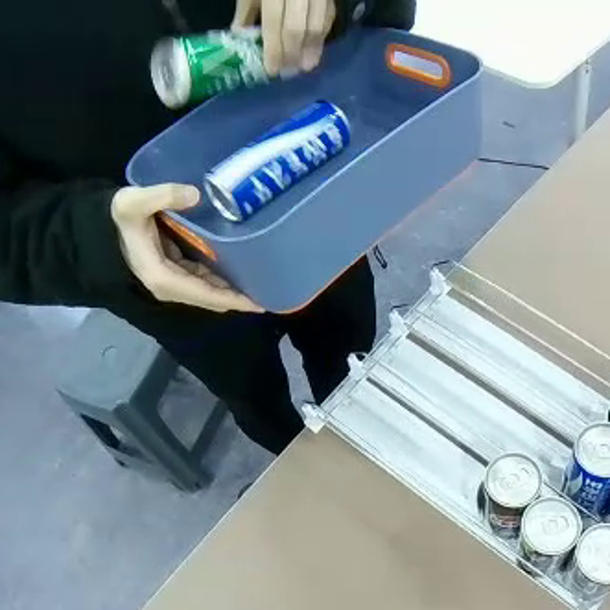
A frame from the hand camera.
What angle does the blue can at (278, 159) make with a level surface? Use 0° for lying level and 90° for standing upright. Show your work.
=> Ends: left (213, 204); right (345, 116)
Axis, right to left (right, down, forward): (-0.75, 0.60, -0.26)
Up: (-0.24, -0.55, -0.80)
Result: 3°
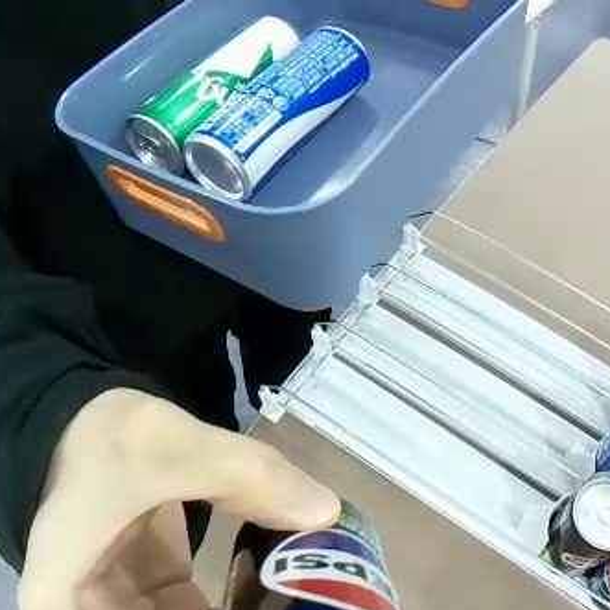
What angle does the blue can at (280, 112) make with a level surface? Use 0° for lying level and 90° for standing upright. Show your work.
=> Ends: left (203, 185); right (360, 43)
Axis, right to left (right, down, forward): (-0.60, 0.72, -0.35)
Up: (-0.11, -0.53, -0.84)
Result: 1°
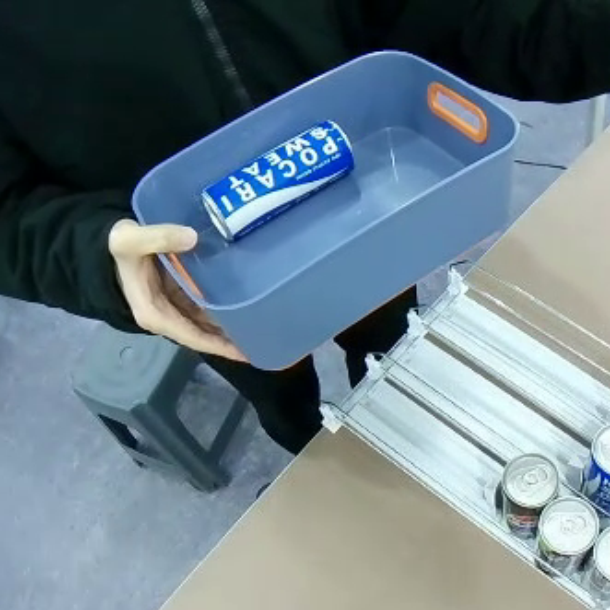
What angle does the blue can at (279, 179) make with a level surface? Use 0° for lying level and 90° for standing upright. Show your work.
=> Ends: left (211, 221); right (348, 140)
Axis, right to left (right, down, forward): (-0.83, 0.54, -0.13)
Up: (-0.26, -0.55, -0.80)
Result: 2°
